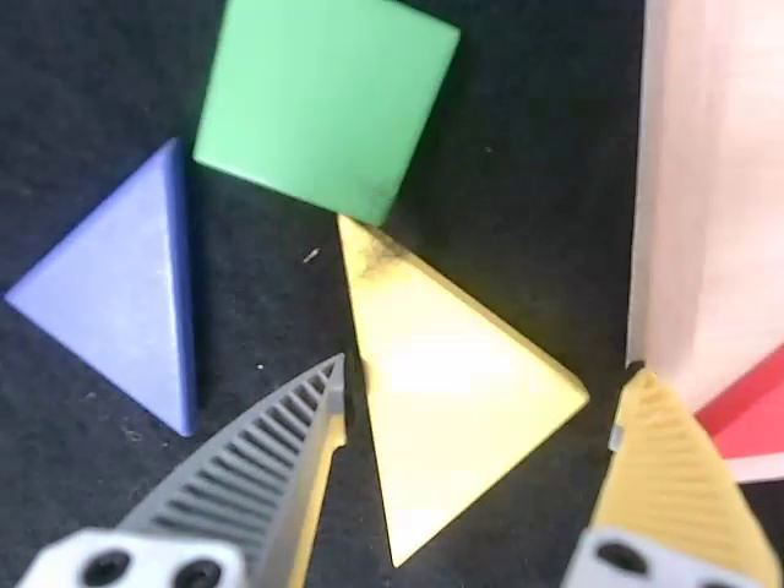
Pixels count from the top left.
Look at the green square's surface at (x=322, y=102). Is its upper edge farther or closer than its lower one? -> Closer
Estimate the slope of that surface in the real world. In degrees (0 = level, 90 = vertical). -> 3 degrees
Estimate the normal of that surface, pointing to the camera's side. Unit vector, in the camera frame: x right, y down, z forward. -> [0.08, 0.49, -0.87]
